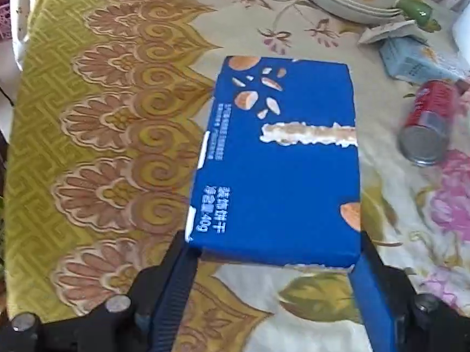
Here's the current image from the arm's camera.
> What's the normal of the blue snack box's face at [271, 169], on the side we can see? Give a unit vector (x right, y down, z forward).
x=-0.07, y=-0.49, z=-0.87
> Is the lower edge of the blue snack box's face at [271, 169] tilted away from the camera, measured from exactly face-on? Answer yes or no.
no
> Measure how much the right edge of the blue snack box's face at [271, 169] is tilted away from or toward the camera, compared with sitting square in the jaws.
0 degrees
